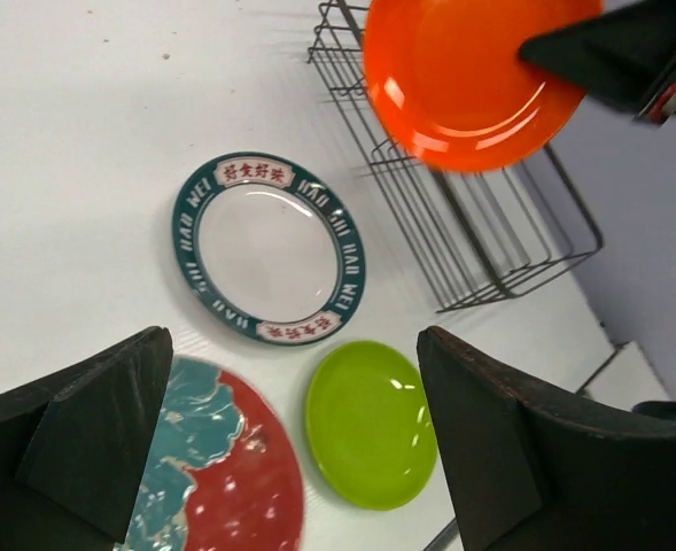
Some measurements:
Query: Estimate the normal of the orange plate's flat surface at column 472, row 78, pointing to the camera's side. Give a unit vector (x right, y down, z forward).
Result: (-0.15, 0.27, -0.95)
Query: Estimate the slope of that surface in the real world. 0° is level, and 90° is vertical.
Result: 57°.
